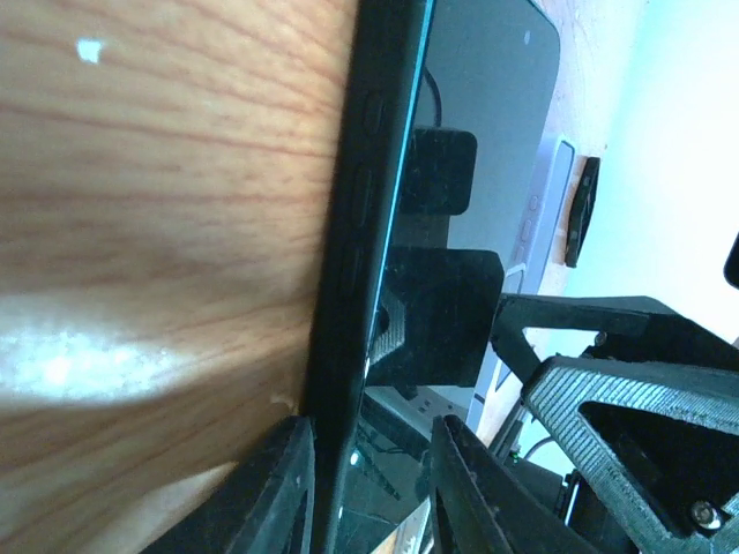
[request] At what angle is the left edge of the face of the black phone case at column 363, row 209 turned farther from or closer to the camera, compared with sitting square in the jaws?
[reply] 16 degrees farther
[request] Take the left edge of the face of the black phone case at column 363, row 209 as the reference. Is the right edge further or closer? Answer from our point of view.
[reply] closer
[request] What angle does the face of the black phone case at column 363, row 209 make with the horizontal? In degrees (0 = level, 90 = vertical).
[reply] 75 degrees
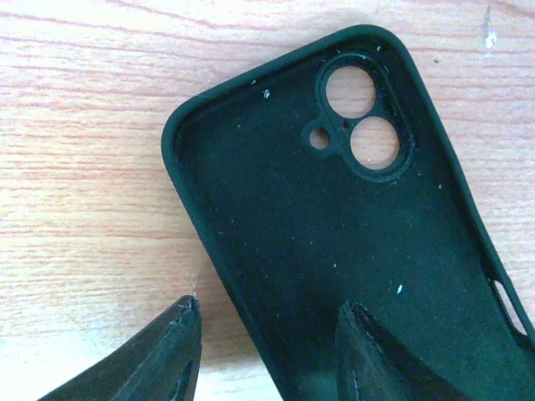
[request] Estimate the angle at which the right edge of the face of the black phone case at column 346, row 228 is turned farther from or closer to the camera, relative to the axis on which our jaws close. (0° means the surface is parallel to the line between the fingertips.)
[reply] 8 degrees farther
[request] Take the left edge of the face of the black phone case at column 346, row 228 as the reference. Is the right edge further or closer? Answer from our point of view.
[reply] further
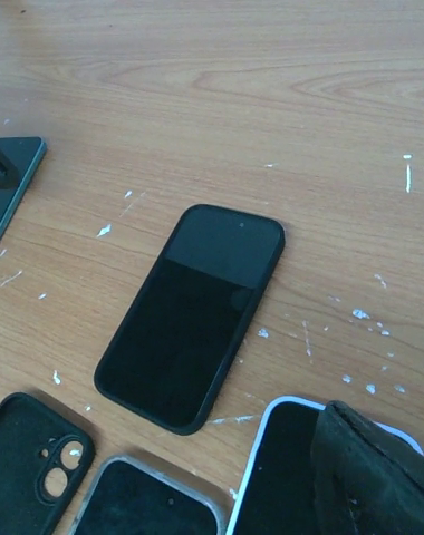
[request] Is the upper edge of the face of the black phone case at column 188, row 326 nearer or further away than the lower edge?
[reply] further away
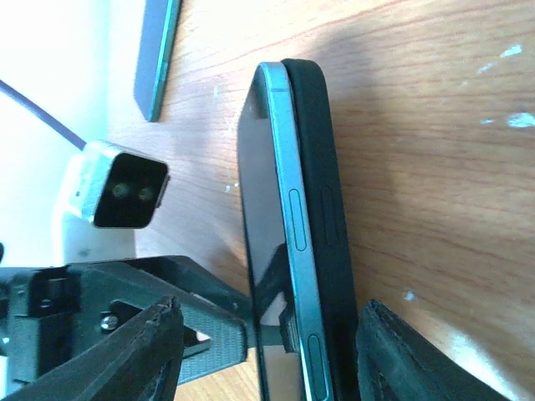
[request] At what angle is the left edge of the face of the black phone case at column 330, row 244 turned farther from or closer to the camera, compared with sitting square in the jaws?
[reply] 15 degrees closer
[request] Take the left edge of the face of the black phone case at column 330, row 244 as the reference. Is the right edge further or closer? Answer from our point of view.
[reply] further
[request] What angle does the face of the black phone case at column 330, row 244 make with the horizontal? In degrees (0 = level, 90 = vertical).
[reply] 67 degrees
